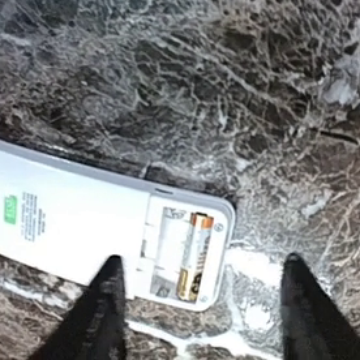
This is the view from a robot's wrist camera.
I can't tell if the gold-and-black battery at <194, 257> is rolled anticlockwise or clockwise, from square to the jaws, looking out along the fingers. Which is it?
Clockwise
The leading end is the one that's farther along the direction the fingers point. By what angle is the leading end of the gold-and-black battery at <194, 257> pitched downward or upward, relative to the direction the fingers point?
Upward by 65 deg
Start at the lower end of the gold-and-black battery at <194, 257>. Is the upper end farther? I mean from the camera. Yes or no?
No
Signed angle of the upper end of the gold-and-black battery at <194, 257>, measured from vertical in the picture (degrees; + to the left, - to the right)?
-13
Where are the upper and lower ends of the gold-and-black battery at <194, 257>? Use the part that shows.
<204, 214> and <184, 300>
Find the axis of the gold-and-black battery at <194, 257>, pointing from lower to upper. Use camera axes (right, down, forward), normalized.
(0.19, -0.94, -0.30)
